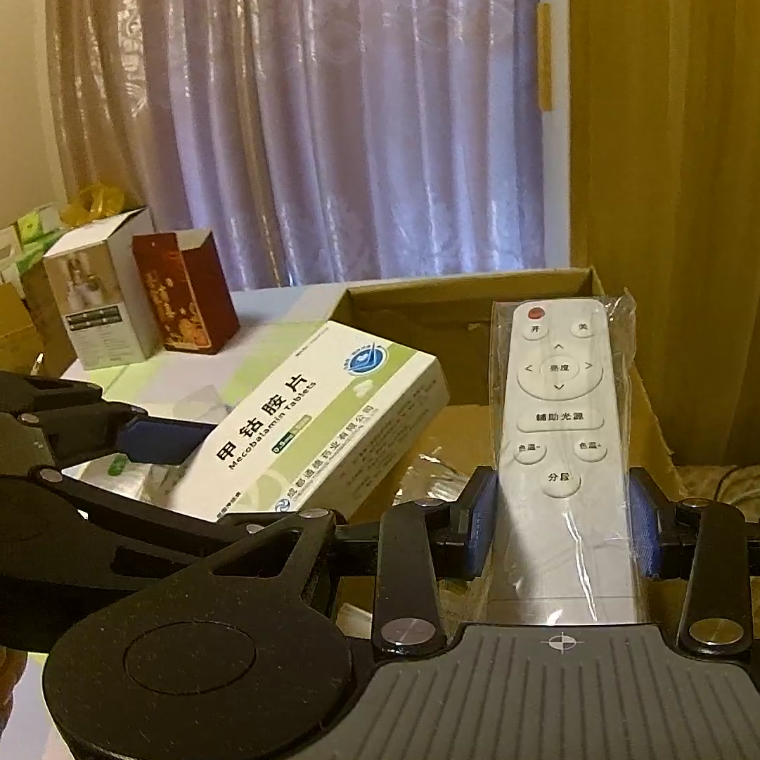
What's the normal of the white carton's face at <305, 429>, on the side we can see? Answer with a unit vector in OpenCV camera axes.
x=-0.33, y=-0.70, z=-0.63

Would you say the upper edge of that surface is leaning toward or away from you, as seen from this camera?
away

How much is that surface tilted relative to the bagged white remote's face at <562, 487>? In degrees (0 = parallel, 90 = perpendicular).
1°

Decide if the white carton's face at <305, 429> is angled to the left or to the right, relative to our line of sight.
left

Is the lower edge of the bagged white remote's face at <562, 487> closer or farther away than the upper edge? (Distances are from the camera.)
closer

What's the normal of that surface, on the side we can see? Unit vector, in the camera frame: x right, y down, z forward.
x=-0.32, y=-0.69, z=-0.65

